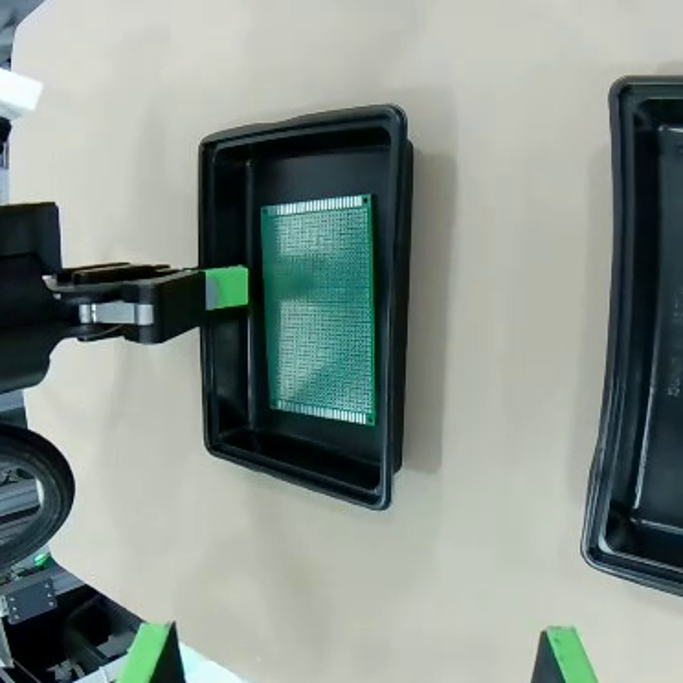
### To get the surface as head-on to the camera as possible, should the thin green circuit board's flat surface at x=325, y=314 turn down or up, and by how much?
Turn it up by 6°.

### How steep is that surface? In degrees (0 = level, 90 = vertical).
0°.

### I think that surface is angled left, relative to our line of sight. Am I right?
Yep.

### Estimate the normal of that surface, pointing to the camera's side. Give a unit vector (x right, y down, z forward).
(-0.65, 0.11, -0.76)

